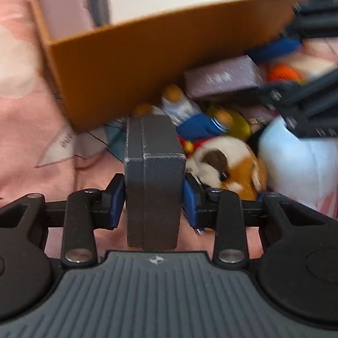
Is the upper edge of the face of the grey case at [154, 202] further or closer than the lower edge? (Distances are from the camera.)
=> closer
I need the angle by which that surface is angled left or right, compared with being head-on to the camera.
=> 2 degrees right
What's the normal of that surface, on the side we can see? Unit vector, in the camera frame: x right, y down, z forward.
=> [0.08, 0.46, -0.88]
